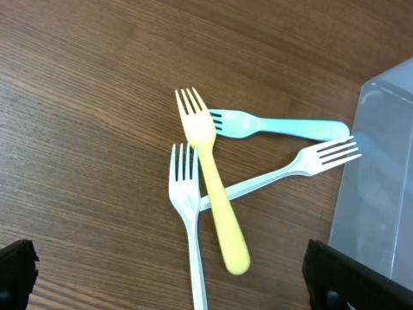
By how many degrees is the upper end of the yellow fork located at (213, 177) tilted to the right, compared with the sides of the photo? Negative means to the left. -16
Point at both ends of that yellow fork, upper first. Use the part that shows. (187, 86) and (241, 274)
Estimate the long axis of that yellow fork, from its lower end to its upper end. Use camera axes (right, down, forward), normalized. [-0.27, -0.96, 0.01]
